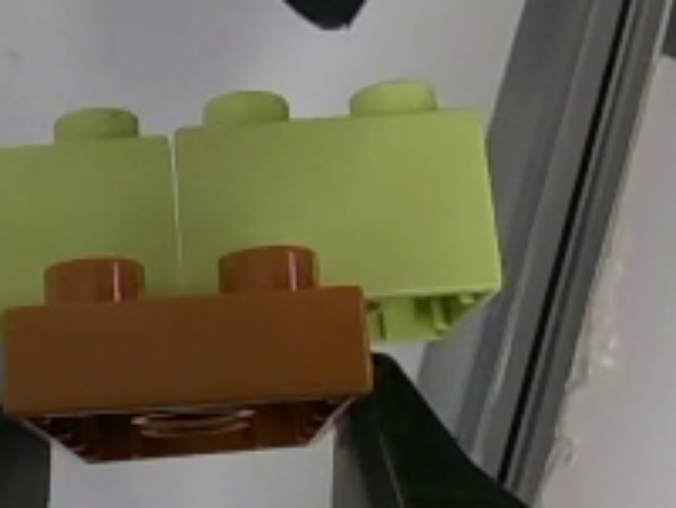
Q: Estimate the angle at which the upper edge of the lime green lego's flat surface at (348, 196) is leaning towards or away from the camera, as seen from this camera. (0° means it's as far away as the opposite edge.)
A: away from the camera by 17 degrees
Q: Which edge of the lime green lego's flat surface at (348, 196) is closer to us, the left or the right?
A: the left edge
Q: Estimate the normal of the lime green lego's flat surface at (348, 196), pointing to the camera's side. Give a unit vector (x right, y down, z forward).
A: (0.16, -0.25, -0.96)
